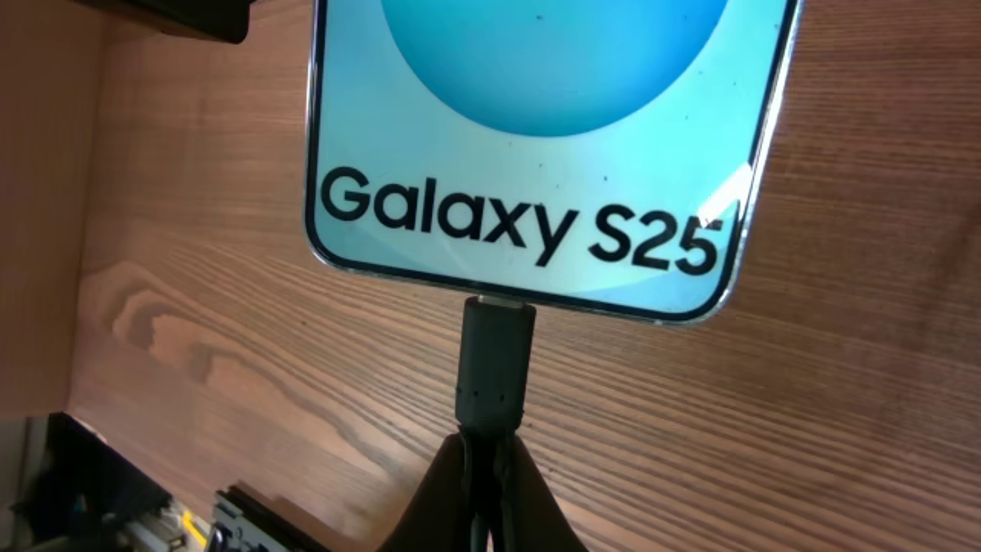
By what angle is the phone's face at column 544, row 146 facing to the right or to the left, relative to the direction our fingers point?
10° left.

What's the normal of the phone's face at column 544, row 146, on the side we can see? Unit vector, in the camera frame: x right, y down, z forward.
[-0.16, 0.18, -0.97]

